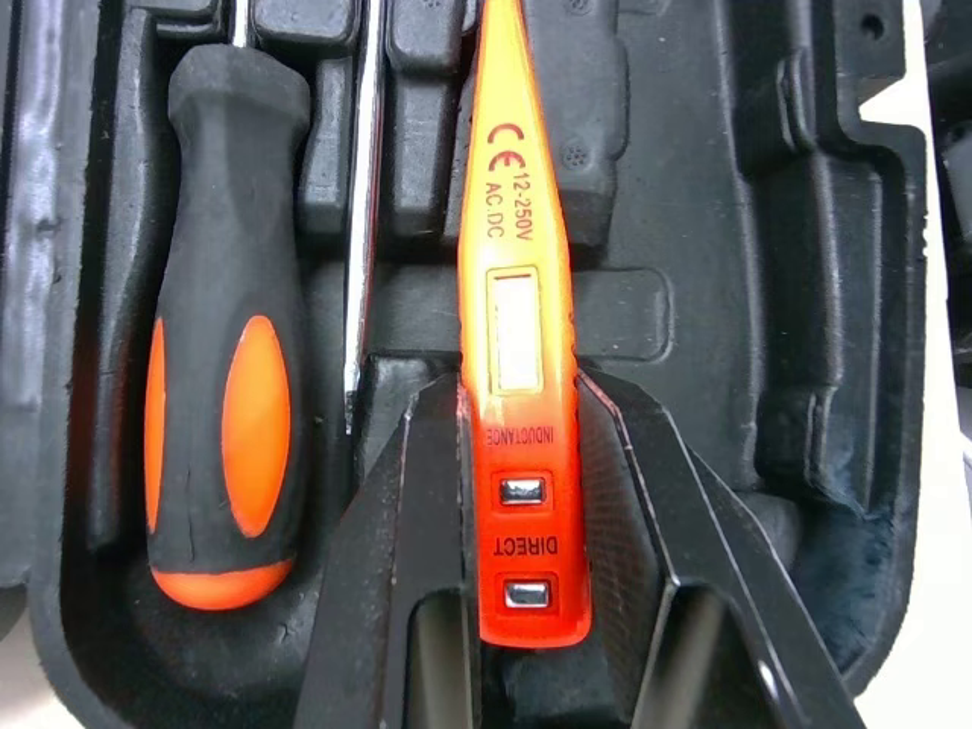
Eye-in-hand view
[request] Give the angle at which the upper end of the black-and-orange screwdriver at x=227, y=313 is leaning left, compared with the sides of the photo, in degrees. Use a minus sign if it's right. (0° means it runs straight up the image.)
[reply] -3
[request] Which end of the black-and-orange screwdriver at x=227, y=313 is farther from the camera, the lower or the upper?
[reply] upper
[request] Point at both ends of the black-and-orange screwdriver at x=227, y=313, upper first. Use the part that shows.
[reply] x=247, y=2 and x=212, y=610
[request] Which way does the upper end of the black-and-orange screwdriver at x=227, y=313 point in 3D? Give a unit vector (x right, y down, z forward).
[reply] [0.01, -0.99, 0.12]
